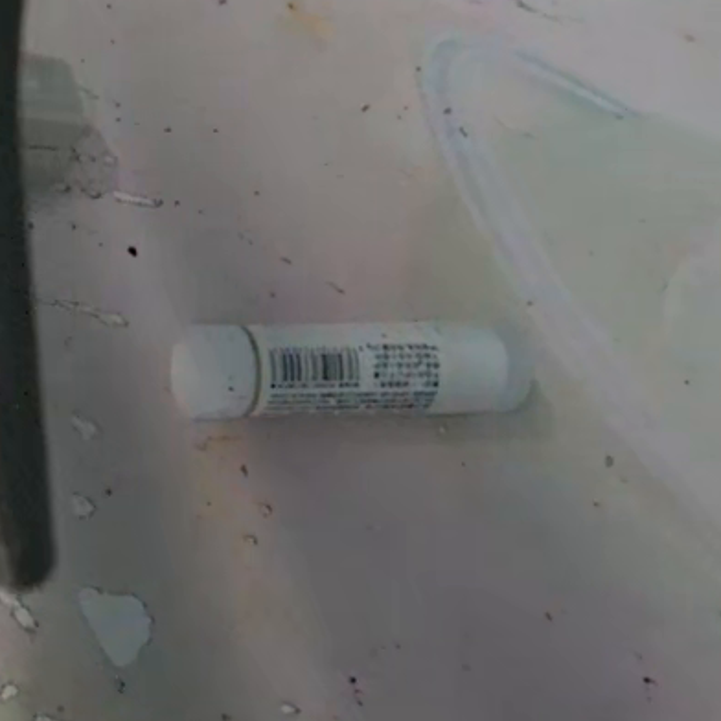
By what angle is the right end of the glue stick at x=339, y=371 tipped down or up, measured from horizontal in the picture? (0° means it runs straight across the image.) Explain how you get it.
Ends: right x=529, y=368; left x=169, y=374
Result: Up by 1 degree.
